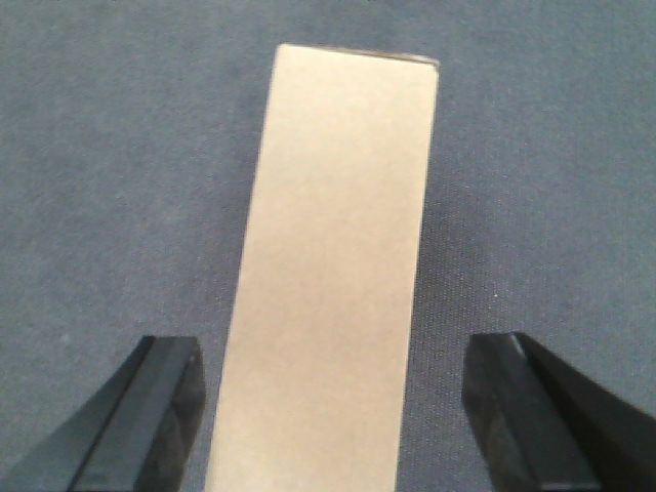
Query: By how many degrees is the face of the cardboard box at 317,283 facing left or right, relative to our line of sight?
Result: 3 deg left
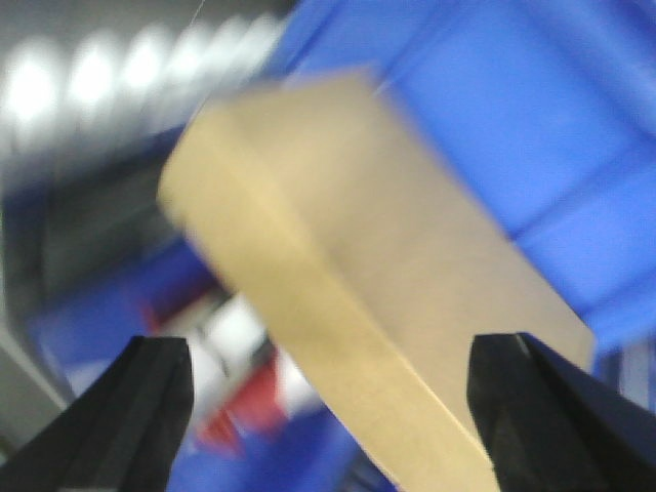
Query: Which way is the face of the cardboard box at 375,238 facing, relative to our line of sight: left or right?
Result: right
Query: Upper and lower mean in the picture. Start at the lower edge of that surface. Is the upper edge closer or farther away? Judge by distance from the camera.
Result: farther away
